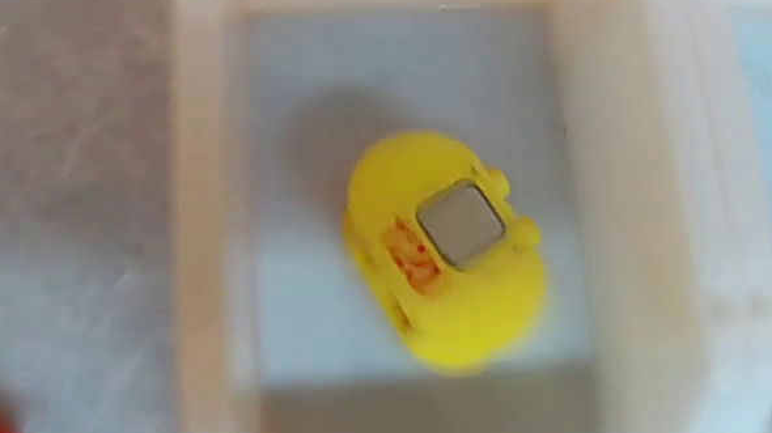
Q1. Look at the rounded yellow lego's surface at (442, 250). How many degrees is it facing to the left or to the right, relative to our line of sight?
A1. right by 7 degrees

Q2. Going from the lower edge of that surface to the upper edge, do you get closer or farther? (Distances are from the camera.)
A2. farther

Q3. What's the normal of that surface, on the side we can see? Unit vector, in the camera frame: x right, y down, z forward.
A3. [0.06, -0.23, -0.97]

